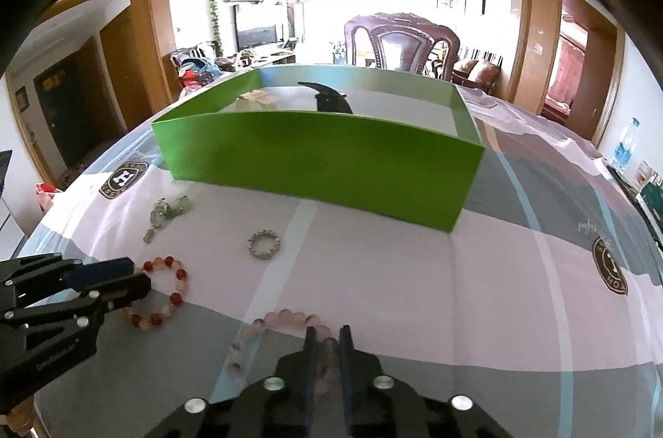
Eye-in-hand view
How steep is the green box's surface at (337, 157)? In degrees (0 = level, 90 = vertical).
89 degrees.
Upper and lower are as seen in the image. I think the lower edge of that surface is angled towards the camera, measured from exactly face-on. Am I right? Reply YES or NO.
NO
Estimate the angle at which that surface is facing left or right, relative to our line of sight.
20 degrees left.
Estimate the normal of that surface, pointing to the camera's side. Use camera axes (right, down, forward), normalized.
(-0.32, 0.67, -0.68)
